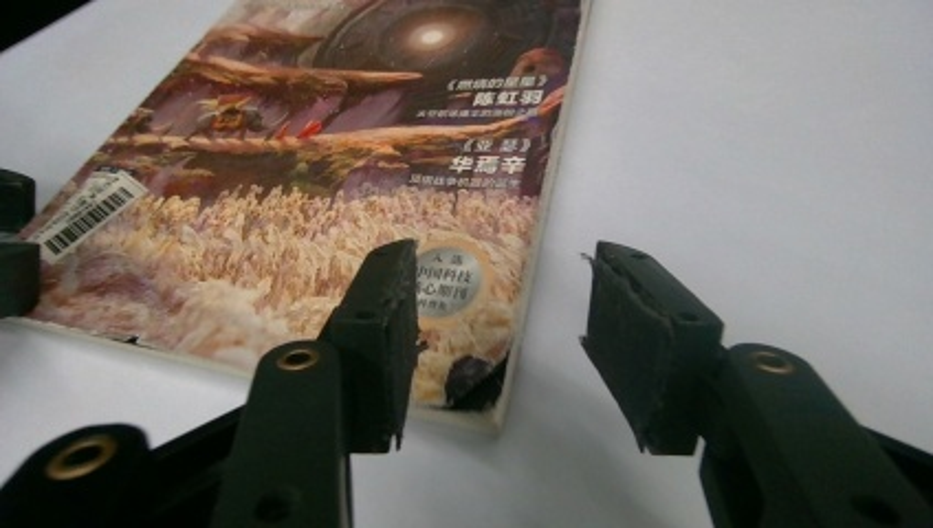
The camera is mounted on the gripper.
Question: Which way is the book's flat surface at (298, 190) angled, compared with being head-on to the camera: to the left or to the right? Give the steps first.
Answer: Normal (right, down, forward): [-0.14, -0.53, -0.83]
Result: Left

